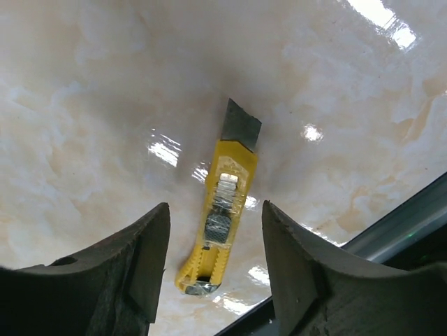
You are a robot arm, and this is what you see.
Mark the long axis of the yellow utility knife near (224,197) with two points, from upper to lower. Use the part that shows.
(247,103) and (200,297)
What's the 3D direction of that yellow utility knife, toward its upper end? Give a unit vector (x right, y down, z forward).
[0.19, -0.84, -0.51]
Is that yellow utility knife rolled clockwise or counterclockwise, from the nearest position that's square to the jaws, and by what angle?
10 deg clockwise.
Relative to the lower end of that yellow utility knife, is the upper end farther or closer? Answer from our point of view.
Closer.
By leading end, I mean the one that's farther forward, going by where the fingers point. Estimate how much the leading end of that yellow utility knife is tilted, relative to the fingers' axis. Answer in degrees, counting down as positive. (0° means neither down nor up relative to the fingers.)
-72
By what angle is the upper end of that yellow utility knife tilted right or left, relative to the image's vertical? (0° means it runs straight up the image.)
13 deg right.
